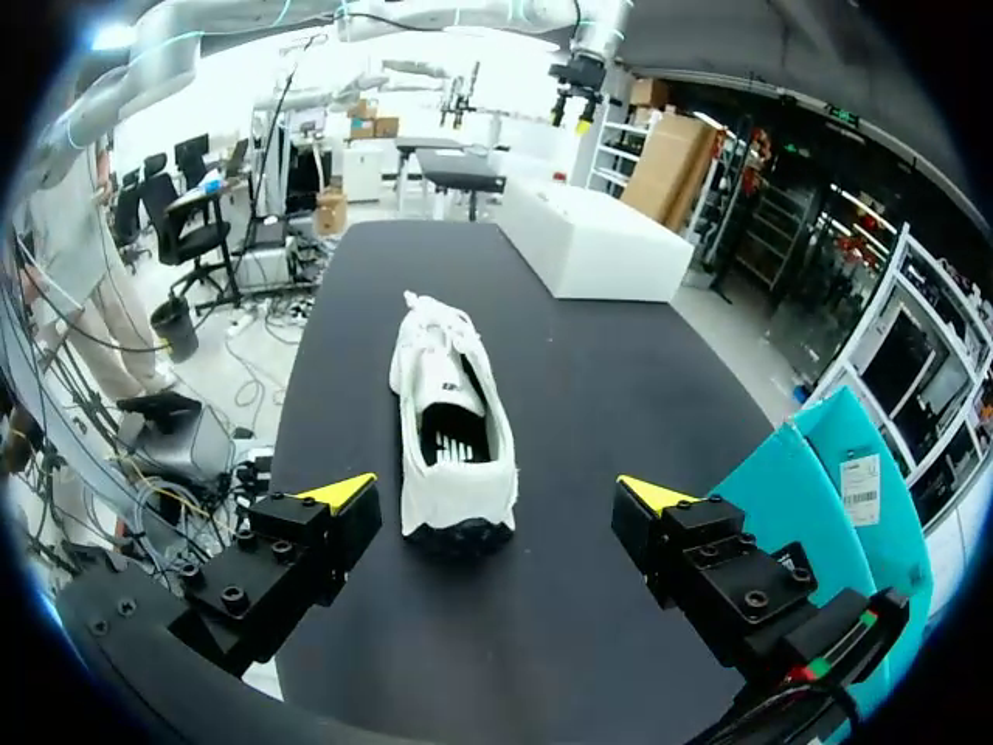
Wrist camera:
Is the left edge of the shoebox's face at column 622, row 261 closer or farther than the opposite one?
Closer.

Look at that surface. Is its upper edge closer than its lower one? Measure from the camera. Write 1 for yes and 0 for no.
1

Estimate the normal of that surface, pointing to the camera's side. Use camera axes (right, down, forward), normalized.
(0.26, 0.71, -0.66)

